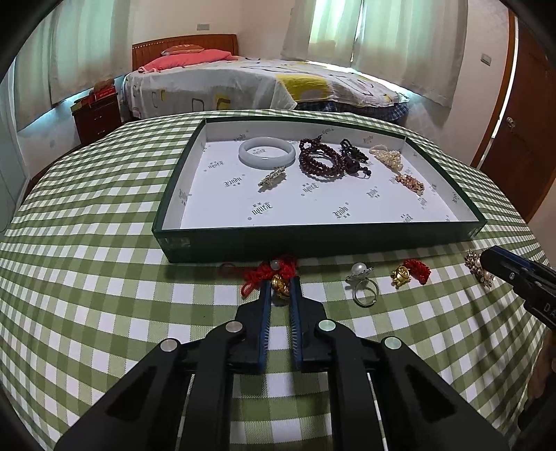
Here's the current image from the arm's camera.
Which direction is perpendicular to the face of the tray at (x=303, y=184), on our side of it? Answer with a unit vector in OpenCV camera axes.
[0.09, -0.68, -0.73]

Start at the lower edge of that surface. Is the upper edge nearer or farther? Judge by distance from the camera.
farther

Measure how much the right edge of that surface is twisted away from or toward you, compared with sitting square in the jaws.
away from me by 5°

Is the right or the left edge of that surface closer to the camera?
the left edge

